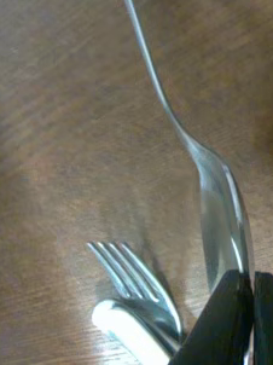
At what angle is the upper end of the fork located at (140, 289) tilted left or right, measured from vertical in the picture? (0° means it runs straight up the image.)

37° left

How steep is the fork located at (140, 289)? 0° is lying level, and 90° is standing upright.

3°

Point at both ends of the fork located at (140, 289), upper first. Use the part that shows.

(99, 235) and (182, 344)

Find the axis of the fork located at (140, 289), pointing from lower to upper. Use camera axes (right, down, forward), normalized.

[-0.59, -0.75, 0.31]

